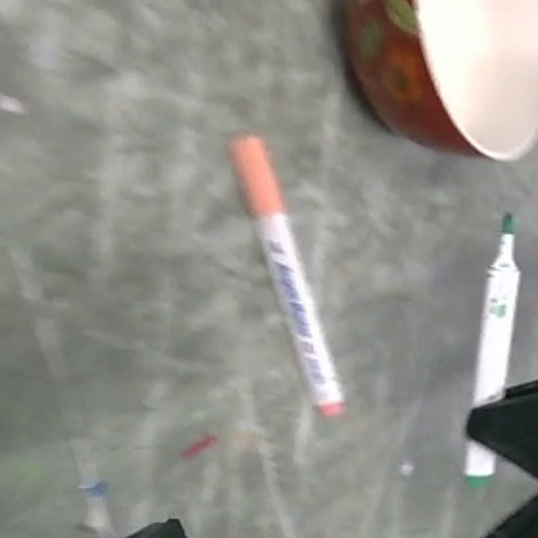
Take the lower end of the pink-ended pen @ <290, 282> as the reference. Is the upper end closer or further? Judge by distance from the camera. closer
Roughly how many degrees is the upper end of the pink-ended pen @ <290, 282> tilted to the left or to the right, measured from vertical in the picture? 17° left
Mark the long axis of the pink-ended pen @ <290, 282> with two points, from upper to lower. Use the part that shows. <245, 136> and <332, 416>
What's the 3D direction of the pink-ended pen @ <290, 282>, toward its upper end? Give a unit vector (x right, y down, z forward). [-0.29, -0.94, -0.17]
